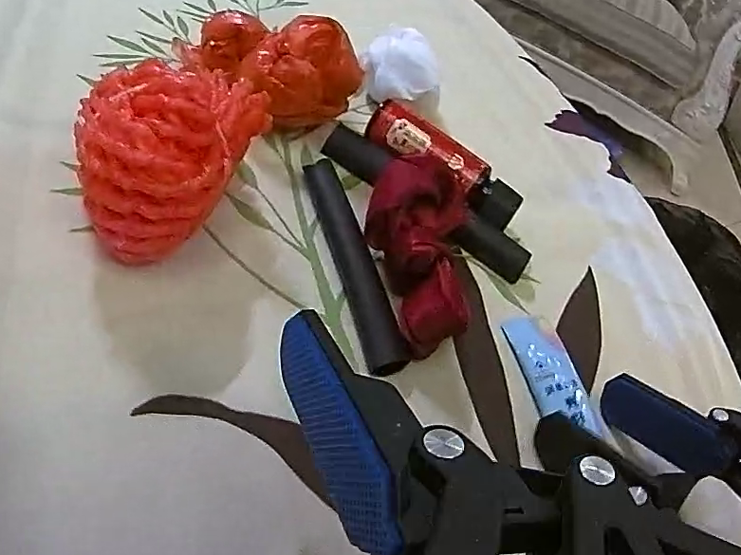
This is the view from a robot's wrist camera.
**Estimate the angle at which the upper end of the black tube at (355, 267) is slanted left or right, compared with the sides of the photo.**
Left by 20°.

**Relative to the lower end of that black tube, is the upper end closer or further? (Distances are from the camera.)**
Further.

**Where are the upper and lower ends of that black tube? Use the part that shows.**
(315, 162) and (390, 374)

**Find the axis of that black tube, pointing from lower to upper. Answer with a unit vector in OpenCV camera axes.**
(-0.31, -0.80, 0.52)

